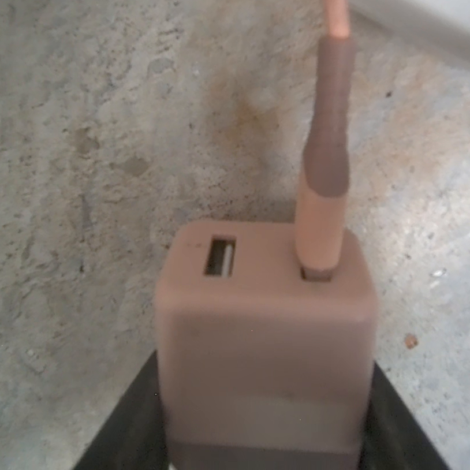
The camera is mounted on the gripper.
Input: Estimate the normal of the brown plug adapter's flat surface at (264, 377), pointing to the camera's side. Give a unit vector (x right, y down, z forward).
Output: (-0.09, 0.47, -0.88)
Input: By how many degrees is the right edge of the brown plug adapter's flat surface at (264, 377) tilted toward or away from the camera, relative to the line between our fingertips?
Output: toward by 3°
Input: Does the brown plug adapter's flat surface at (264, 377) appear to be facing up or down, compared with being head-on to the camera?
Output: down
